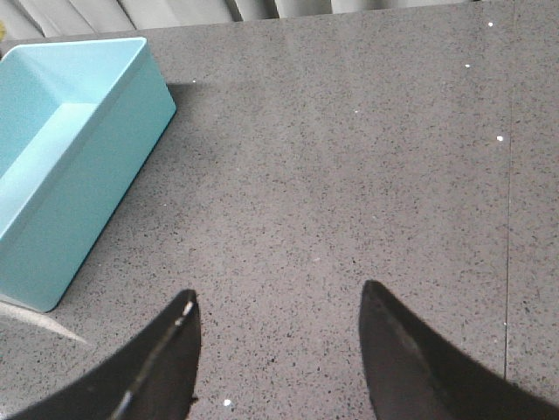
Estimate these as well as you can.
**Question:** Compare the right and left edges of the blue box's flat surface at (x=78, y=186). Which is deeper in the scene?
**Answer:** the right edge

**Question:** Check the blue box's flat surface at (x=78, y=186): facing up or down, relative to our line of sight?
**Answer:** down

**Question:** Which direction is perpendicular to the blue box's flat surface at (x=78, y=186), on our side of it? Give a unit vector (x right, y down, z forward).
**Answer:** x=0.94, y=0.16, z=-0.32

